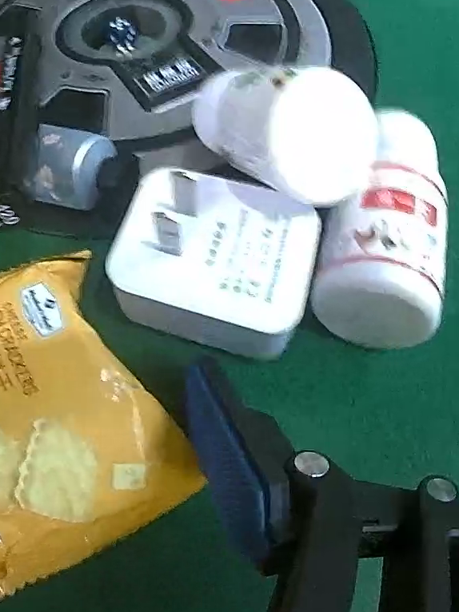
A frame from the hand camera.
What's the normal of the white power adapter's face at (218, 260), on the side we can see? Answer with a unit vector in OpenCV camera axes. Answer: x=0.03, y=-0.38, z=-0.93
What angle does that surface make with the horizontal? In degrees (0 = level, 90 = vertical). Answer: 2°
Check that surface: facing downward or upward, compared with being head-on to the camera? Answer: Up
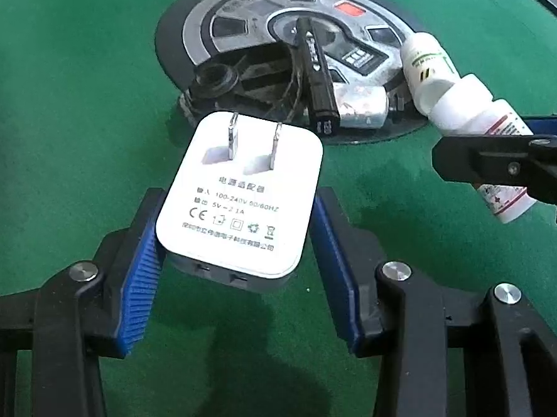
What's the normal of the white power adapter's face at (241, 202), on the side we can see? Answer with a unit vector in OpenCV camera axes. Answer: x=0.07, y=-0.49, z=-0.87
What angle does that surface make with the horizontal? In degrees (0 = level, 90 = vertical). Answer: 4°
